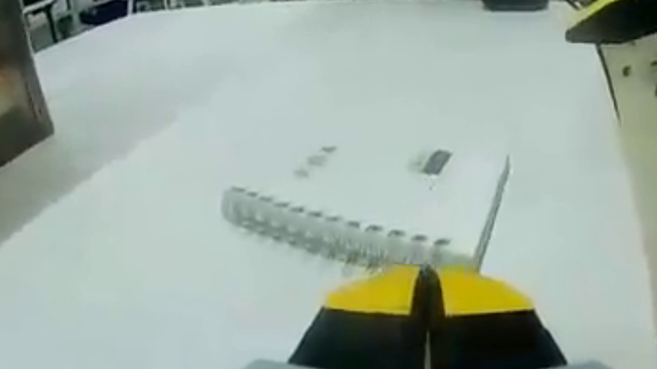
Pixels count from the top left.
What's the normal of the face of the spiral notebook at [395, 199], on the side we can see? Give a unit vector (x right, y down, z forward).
[-0.15, -0.82, -0.55]
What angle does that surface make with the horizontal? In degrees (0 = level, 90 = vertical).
1°.
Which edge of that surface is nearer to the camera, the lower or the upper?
Lower.
